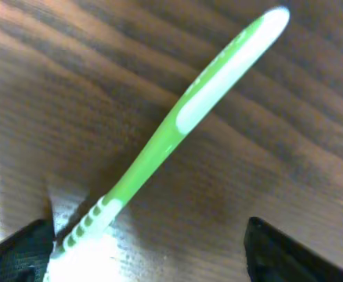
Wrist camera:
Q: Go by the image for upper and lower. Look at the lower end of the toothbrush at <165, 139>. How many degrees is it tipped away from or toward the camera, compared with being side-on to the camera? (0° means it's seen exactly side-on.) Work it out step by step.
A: Ends: lower <58, 265>; upper <280, 3>
Axis, upper to lower (right, down, forward): x=-0.65, y=0.76, z=0.08
Result: 8° away
